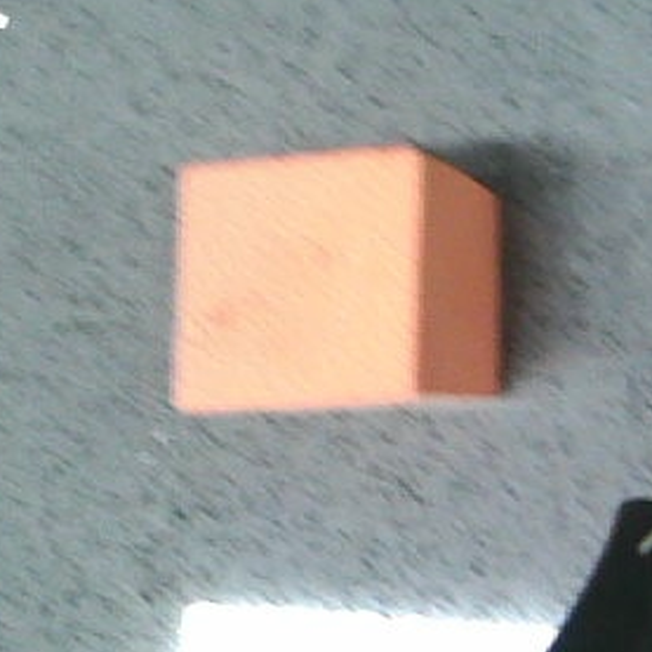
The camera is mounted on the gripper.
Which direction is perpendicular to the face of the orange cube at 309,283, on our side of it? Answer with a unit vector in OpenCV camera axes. [-0.42, -0.10, -0.90]
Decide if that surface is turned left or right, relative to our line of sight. Left
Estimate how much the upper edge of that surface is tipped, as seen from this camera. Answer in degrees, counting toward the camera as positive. -9
